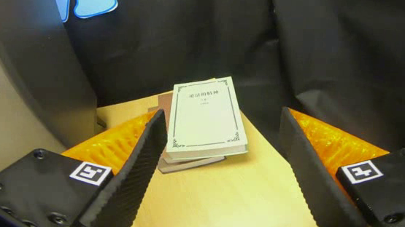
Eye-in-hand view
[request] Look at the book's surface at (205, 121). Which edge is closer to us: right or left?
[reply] the right edge
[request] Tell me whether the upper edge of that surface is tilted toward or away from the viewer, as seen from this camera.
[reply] away from the viewer
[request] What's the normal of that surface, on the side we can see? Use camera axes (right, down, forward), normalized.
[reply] [-0.29, -0.67, -0.69]
